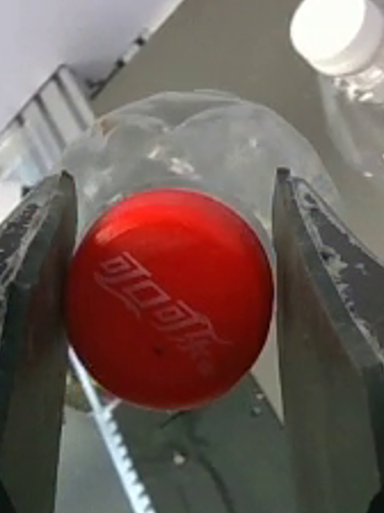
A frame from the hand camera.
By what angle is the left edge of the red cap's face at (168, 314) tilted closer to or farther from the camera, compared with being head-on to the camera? 4 degrees farther
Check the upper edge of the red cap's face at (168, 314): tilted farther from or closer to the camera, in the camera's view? Closer
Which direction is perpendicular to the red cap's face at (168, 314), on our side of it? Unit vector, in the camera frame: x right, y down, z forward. (-0.05, 0.23, -0.97)
